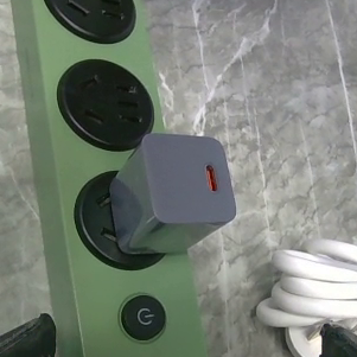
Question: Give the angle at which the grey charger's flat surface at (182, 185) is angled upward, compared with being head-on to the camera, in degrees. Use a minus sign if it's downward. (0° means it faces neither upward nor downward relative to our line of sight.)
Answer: 25

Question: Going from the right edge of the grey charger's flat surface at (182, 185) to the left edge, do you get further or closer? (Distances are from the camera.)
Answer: Closer

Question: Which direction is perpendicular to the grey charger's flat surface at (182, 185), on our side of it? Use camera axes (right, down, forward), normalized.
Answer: (0.41, -0.40, -0.82)

